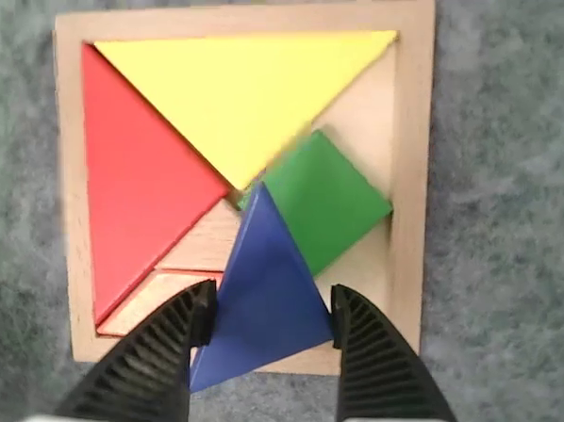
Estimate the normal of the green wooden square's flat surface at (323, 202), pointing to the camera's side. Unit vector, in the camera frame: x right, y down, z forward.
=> (-0.08, 0.09, -0.99)
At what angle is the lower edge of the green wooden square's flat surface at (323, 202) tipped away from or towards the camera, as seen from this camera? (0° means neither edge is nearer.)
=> 4 deg away from the camera
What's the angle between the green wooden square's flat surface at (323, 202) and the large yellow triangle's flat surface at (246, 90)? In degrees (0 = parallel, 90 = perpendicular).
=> 3 deg
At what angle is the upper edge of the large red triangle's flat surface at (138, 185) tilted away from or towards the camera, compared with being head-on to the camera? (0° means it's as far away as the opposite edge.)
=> 1 deg towards the camera
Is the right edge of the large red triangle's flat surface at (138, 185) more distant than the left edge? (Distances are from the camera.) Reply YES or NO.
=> NO
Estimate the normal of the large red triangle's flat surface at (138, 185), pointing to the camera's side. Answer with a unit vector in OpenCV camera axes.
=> (-0.16, 0.06, -0.98)
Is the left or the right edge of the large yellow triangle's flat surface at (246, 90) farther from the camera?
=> the left edge
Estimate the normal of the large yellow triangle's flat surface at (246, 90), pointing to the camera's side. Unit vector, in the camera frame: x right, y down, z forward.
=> (-0.13, 0.07, -0.99)
